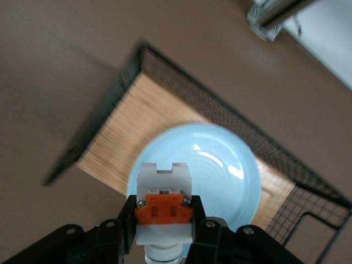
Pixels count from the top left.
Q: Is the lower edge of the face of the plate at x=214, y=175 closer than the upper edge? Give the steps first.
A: Normal (right, down, forward): (0.04, 0.09, -1.00)
Result: no
